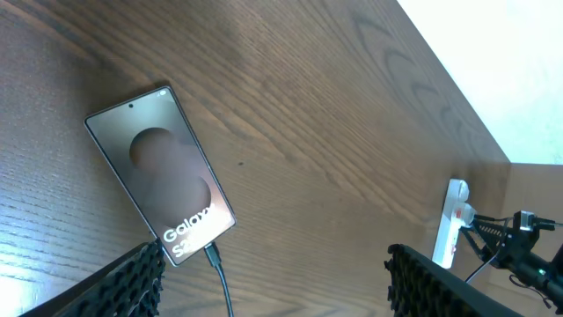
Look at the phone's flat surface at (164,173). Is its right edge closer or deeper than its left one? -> Deeper
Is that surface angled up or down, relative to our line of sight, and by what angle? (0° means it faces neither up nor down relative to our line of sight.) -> Down by 7°
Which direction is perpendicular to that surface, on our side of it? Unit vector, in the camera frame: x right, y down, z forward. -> [0.59, 0.08, -0.80]
